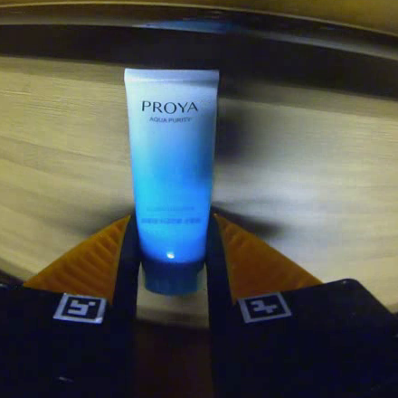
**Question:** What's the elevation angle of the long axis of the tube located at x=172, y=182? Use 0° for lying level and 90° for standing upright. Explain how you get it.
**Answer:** Ends: upper x=170, y=68; lower x=174, y=294
Axis, lower to upper (right, down, forward): x=0.02, y=-0.87, z=-0.48
Up: x=-0.07, y=0.17, z=-0.98
Result: 19 degrees

